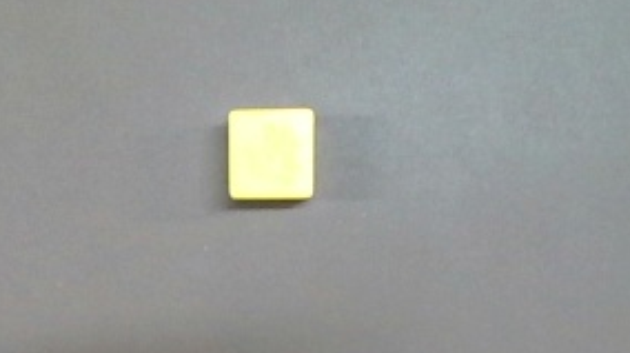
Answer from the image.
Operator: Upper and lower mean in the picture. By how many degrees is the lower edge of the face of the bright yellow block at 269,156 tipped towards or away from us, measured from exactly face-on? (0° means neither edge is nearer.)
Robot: Towards us by 3°
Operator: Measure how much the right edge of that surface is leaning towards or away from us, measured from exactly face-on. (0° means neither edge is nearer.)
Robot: 0°
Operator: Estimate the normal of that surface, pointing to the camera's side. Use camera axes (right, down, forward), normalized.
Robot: (0.05, -0.04, -1.00)
